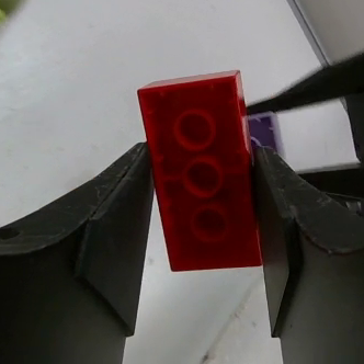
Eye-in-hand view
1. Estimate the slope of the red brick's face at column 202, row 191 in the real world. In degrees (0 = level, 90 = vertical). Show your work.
Normal (right, down, forward): [-0.18, 0.31, -0.93]
Up: [0.60, -0.14, -0.79]
Result: 54 degrees
